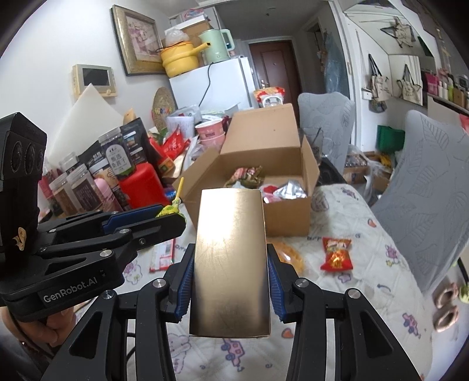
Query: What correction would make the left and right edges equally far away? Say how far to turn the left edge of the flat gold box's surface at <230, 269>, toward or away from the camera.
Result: turn it 2° toward the camera
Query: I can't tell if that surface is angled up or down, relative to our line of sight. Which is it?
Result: up
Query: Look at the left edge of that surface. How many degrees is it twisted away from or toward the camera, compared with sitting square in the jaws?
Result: 3° away
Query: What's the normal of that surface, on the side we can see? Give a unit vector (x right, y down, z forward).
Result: [-0.02, -0.62, -0.78]
